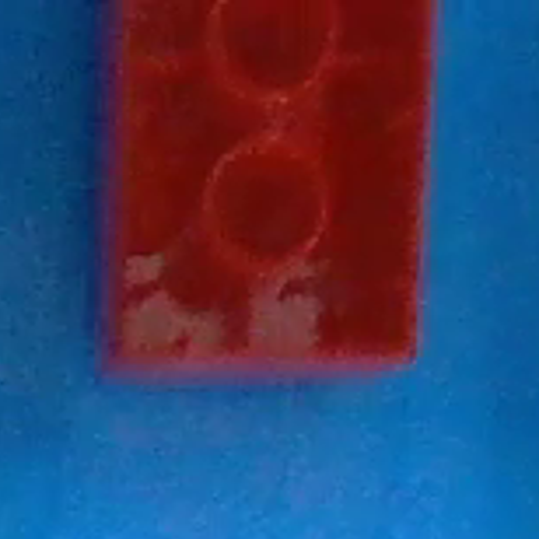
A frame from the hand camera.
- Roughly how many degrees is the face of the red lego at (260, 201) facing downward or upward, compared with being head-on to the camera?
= 12 deg upward
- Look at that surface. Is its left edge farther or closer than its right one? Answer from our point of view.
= Closer
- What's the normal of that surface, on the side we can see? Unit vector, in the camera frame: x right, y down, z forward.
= x=0.15, y=-0.17, z=-0.97
